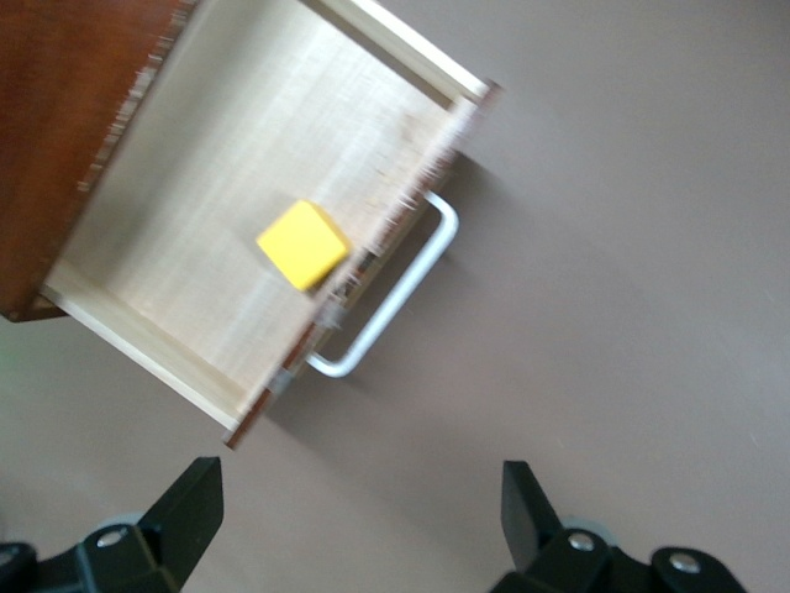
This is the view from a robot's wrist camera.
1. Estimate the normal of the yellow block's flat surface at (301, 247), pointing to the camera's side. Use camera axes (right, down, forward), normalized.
[-0.08, 0.13, -0.99]
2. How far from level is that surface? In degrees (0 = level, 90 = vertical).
4°
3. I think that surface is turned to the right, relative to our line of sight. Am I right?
no
